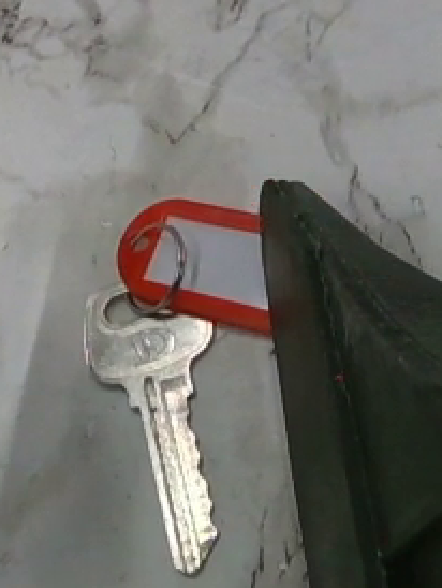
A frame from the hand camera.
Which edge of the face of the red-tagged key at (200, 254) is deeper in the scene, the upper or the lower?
The upper edge.
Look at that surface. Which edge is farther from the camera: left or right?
The left edge.
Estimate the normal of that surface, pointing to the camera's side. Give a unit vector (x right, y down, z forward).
x=-0.19, y=-0.41, z=-0.89
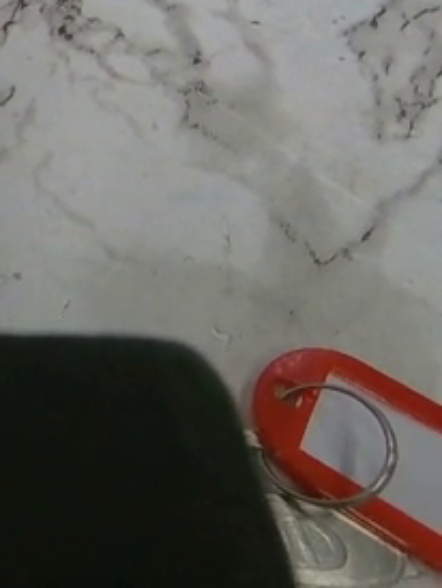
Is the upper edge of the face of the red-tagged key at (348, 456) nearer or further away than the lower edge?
Further away.
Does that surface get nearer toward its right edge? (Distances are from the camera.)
No.
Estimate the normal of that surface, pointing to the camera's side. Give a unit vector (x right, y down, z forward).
x=0.36, y=-0.46, z=-0.81
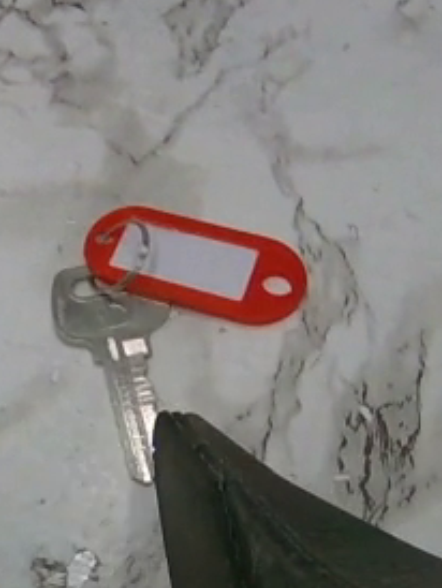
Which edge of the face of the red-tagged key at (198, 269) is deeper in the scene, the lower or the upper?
The upper edge.
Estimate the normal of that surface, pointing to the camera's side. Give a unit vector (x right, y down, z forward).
x=0.02, y=-0.54, z=-0.84
